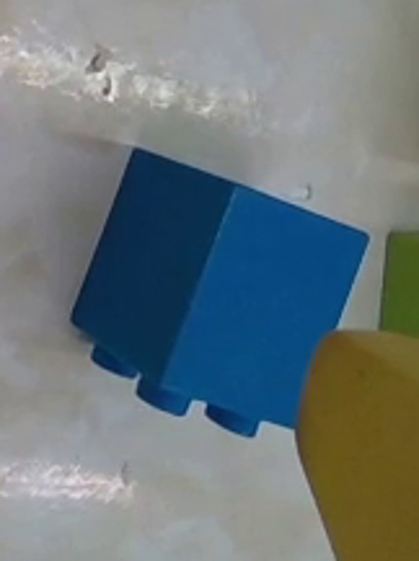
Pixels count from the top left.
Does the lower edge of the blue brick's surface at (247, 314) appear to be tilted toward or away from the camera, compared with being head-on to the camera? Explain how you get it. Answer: Normal (right, down, forward): [0.54, 0.30, -0.79]
Result: away
